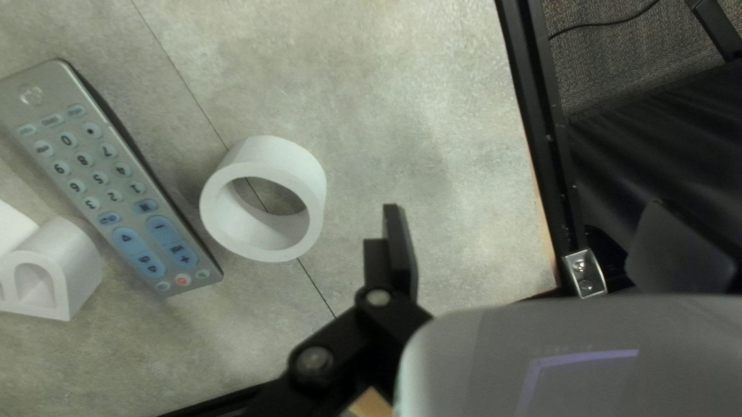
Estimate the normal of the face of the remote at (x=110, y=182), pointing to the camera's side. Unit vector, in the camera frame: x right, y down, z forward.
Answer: (0.09, 0.54, -0.84)
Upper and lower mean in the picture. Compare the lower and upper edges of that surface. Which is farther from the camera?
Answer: the lower edge
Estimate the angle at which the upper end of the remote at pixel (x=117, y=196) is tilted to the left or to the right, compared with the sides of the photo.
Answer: to the left by 39°
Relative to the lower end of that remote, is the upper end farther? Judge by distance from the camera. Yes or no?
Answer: no
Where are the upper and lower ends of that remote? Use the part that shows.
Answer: (x=18, y=72) and (x=198, y=296)
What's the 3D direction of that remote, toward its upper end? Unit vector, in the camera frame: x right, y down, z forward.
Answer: (-0.31, -0.79, -0.54)
